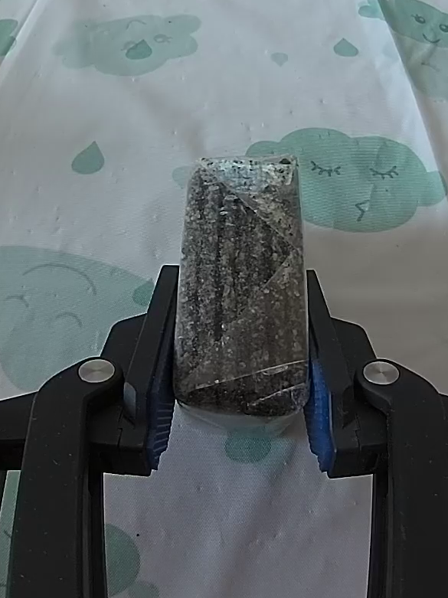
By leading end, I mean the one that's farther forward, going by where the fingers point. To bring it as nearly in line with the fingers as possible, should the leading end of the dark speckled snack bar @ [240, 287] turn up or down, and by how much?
Turn it down by 37 deg
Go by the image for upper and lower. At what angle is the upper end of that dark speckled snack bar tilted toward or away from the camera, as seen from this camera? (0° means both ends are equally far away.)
Away from the camera by 25 deg
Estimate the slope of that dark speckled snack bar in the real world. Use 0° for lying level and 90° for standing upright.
2 deg
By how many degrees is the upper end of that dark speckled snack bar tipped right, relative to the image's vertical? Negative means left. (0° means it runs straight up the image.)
2
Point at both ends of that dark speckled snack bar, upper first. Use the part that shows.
[244, 156] and [236, 416]
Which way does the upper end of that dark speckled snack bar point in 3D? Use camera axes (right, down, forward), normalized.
x=0.04, y=-0.93, z=0.36
